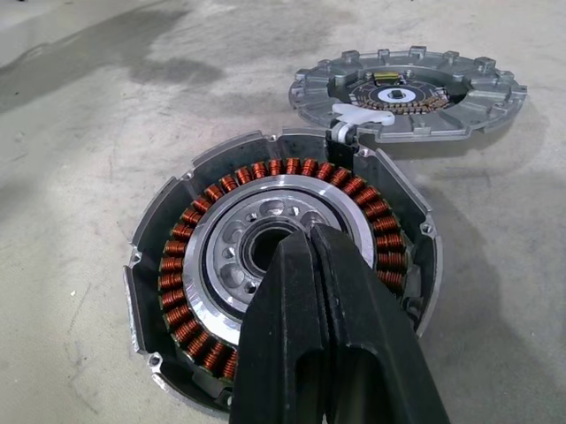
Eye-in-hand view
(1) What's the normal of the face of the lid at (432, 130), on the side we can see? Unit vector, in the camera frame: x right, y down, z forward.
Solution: x=-0.11, y=-0.68, z=-0.72
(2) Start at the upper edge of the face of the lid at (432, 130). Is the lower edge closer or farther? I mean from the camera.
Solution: closer
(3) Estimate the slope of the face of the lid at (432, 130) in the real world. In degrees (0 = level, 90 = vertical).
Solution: 10°
